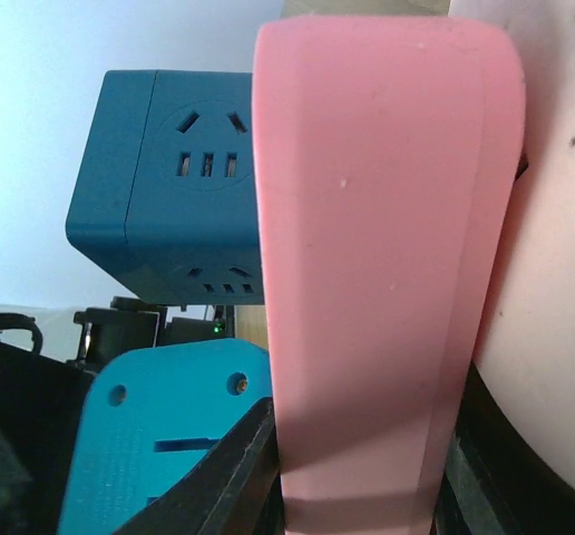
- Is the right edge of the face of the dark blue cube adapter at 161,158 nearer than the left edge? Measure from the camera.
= yes
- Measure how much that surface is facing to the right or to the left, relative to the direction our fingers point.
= right by 4 degrees
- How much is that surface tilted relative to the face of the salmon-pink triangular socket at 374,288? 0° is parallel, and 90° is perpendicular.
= 48 degrees
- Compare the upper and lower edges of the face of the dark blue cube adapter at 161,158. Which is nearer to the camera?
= lower
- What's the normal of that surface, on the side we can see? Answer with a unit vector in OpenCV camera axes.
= x=-0.11, y=-0.33, z=-0.94
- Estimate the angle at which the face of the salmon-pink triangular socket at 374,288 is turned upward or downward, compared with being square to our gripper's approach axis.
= down by 3 degrees
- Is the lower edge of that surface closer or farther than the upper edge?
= farther
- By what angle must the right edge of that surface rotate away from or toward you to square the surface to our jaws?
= 0 degrees
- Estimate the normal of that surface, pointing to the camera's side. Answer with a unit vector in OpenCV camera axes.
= x=-0.14, y=0.48, z=-0.87
